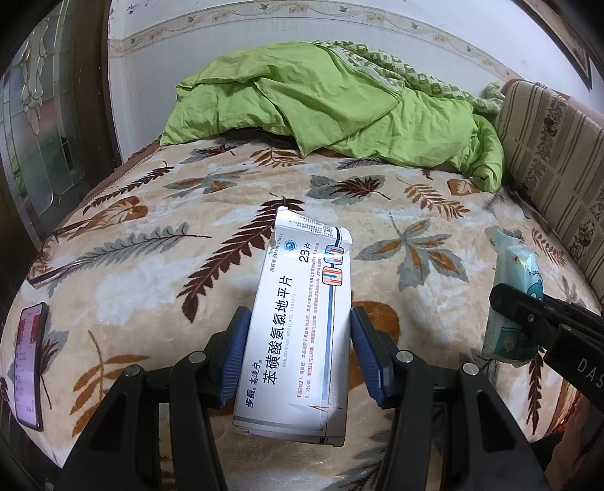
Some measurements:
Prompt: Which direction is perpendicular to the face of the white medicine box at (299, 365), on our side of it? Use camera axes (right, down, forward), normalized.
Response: [0.14, -0.65, -0.74]

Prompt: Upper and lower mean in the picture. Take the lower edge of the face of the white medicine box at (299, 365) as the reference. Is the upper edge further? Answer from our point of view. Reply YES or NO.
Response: YES

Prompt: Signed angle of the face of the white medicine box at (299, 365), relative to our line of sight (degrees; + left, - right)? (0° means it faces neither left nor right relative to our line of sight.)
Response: -8

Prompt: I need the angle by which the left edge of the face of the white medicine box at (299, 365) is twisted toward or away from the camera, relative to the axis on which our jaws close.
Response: 7° toward the camera

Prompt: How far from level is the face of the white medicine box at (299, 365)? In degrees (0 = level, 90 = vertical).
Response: 10°

